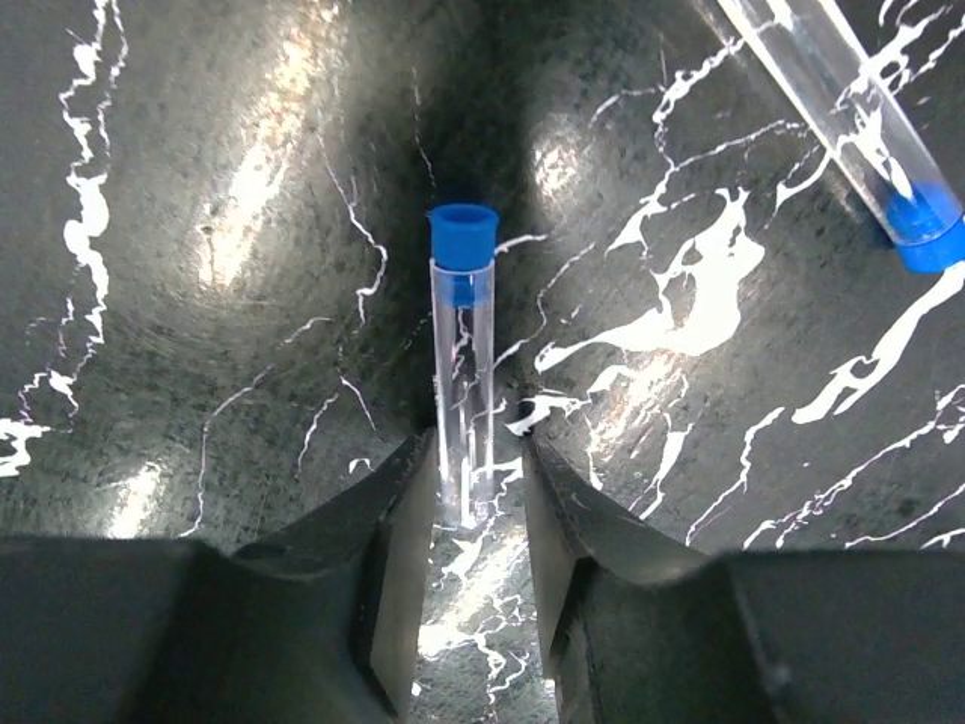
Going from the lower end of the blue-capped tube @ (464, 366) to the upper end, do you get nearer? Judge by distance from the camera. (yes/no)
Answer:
yes
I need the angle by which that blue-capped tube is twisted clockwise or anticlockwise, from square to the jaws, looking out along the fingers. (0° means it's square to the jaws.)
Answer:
0°
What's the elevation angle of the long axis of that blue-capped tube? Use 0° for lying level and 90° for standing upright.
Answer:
9°
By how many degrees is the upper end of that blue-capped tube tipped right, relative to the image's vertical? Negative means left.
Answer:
-1
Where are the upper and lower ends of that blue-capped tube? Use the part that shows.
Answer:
(463, 204) and (467, 528)
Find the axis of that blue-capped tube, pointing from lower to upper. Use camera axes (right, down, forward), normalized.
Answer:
x=0.01, y=-0.76, z=-0.65
